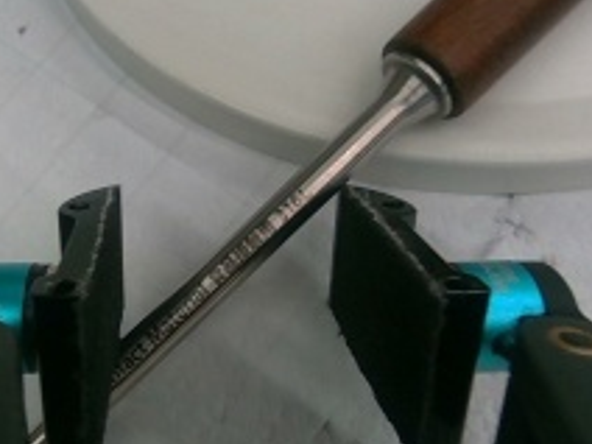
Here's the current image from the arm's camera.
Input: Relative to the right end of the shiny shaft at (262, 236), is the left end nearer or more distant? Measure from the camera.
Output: nearer
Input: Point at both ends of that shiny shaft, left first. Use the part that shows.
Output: (102, 391) and (431, 70)
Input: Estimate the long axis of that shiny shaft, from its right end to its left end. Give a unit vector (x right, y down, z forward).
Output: (-0.70, 0.69, -0.18)
